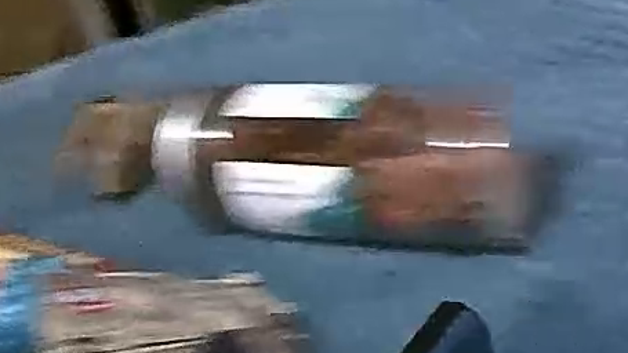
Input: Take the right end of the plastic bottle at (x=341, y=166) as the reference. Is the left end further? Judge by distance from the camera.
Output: Yes.
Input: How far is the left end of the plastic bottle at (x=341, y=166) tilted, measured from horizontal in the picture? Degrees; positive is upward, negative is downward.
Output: 5
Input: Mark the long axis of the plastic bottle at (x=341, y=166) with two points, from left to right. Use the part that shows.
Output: (x=150, y=147) and (x=535, y=181)
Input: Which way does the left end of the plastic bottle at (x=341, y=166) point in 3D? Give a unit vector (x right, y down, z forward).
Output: (-0.88, -0.07, 0.47)
